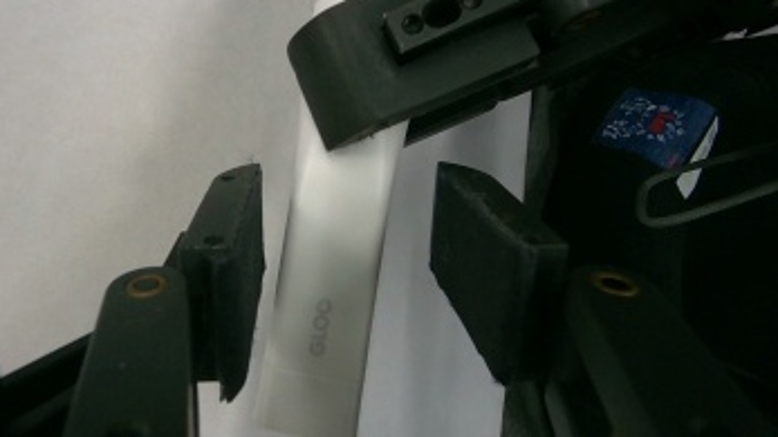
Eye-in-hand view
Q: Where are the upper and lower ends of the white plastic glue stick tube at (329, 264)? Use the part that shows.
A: (353, 110) and (302, 436)
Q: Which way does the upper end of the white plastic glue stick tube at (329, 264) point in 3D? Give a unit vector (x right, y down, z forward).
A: x=0.15, y=-0.99, z=0.00
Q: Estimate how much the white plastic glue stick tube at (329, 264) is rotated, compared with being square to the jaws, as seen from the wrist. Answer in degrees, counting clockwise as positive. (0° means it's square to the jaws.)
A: 10
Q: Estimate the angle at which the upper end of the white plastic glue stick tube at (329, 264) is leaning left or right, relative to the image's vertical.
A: right by 9°
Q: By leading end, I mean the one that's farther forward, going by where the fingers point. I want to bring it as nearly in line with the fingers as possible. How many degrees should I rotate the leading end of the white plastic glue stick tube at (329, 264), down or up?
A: turn it down by 68°
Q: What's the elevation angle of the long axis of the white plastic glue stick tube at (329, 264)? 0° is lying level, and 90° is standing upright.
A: 11°
